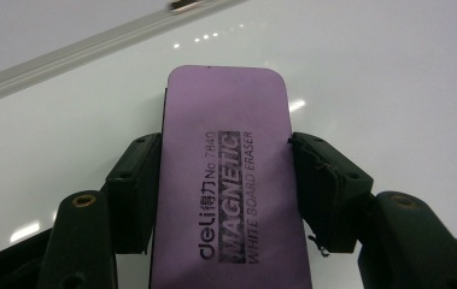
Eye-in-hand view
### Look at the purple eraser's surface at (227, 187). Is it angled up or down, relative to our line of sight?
up

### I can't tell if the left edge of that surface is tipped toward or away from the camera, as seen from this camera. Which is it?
toward

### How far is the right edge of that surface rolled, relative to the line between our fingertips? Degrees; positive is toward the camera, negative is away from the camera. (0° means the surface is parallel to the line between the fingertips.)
-3

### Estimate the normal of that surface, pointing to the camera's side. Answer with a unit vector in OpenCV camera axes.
x=0.14, y=-0.42, z=-0.90

